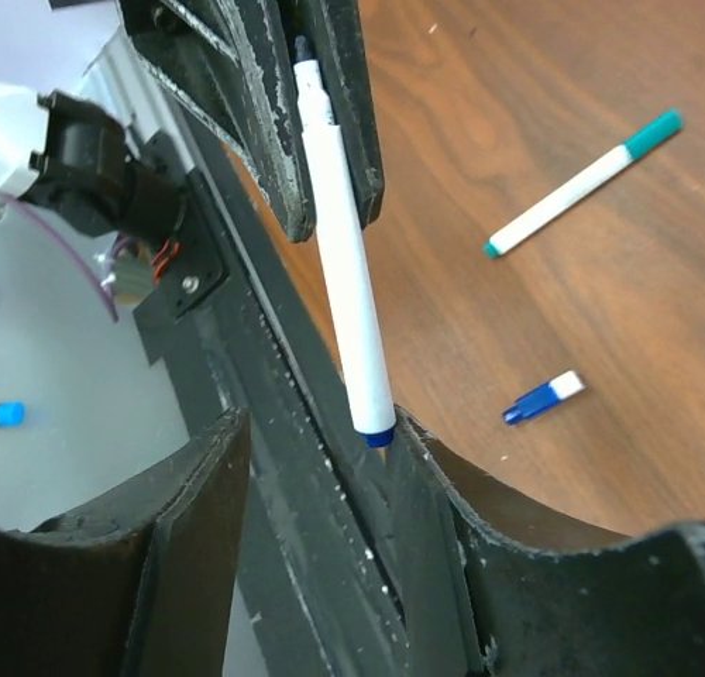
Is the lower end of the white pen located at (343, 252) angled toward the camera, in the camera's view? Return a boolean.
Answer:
false
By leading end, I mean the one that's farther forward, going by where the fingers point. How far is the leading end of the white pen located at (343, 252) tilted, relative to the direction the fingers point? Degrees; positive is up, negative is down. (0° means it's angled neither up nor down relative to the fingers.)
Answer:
57
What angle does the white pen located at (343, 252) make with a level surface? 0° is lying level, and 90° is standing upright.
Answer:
31 deg
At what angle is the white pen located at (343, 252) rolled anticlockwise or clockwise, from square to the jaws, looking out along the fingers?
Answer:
13 deg anticlockwise
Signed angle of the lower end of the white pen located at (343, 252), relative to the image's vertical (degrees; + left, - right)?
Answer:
-10
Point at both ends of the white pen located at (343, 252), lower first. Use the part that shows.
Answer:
(378, 447) and (304, 36)
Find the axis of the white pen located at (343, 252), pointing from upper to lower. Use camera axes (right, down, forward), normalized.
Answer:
(0.17, 0.94, 0.29)
